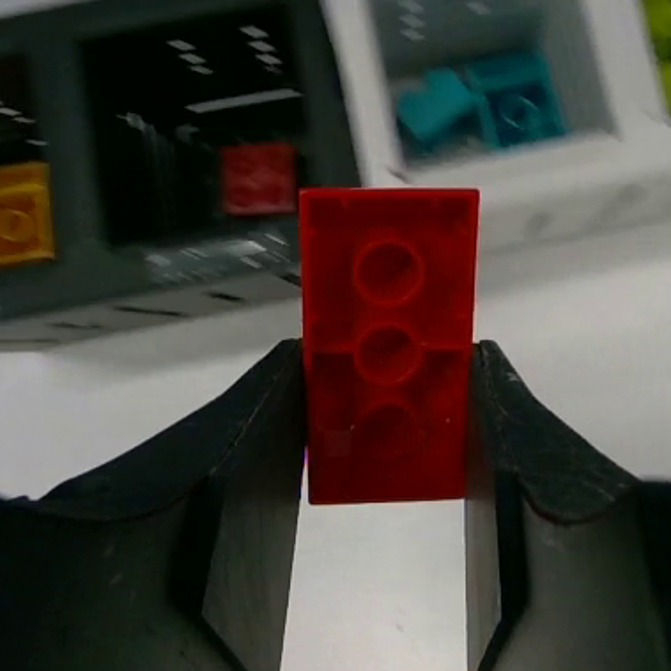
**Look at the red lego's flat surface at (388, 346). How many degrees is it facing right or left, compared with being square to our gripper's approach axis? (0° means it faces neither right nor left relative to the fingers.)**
Right by 4 deg

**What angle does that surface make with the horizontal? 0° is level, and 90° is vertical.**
17 deg

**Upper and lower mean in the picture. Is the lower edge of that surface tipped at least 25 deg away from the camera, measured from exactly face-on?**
No

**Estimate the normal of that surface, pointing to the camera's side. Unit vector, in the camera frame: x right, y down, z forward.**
[-0.05, 0.27, -0.96]

